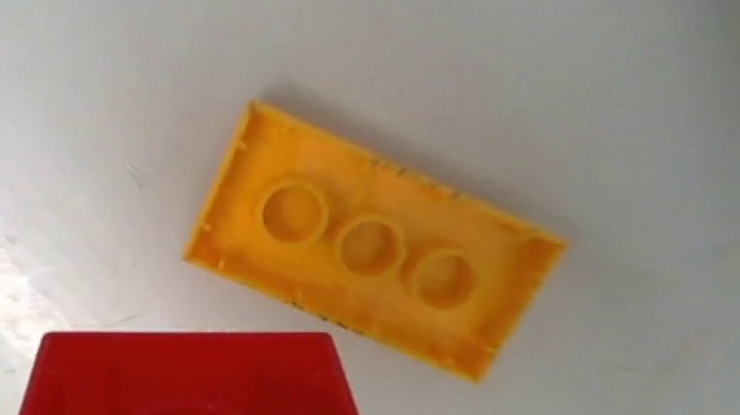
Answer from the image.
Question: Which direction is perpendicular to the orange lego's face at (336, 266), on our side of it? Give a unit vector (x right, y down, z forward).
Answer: x=0.28, y=0.04, z=-0.96

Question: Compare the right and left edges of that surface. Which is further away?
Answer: Right

